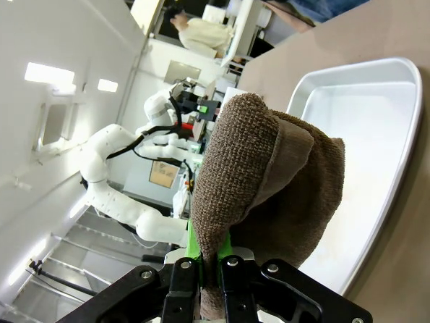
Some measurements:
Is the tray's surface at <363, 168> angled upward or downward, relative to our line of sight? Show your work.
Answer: Normal (right, down, forward): (-0.97, -0.25, -0.05)
Result: Upward.
